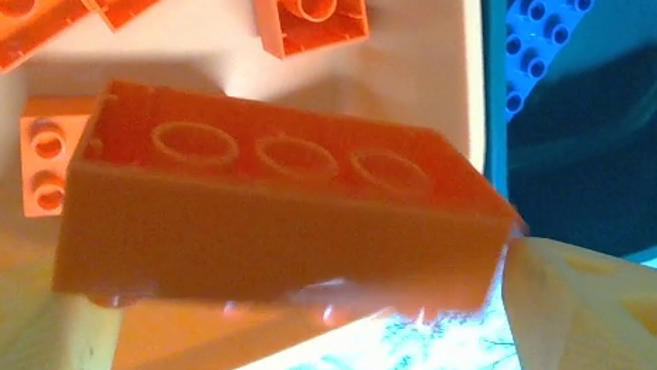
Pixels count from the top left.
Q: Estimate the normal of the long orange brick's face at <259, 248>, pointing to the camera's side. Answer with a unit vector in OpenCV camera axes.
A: [0.19, 0.48, -0.85]
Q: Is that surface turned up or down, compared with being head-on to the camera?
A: Down.
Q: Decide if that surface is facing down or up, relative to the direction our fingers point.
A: Up.
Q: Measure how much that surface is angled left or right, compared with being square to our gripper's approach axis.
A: Right by 9 degrees.
